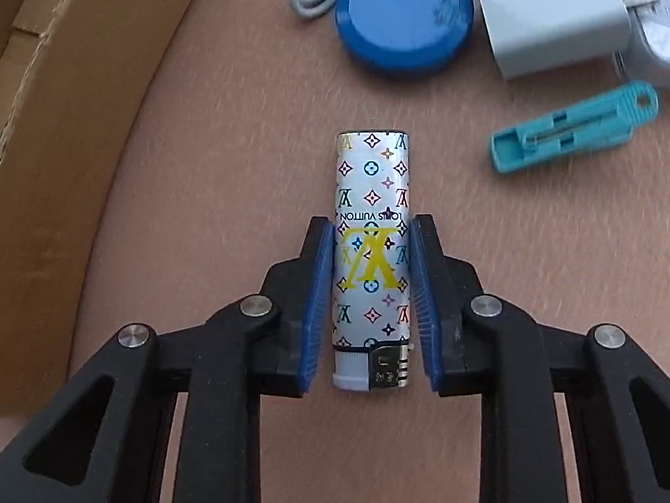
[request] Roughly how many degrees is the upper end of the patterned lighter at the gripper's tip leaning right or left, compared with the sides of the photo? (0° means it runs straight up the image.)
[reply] 3 degrees right
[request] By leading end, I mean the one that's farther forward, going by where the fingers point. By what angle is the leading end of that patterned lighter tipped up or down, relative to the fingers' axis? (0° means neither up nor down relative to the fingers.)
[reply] 55 degrees up
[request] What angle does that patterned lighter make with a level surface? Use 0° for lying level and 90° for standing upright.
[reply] 2 degrees
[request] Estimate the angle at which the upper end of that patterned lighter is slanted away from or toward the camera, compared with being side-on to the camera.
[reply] 1 degree away
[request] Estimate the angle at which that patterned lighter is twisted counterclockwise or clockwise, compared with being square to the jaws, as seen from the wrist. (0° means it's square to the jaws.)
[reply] 3 degrees clockwise
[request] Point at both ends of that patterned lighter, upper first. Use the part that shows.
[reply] <378, 130> and <365, 391>
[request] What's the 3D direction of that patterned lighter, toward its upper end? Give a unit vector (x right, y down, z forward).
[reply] x=0.07, y=-1.00, z=0.04
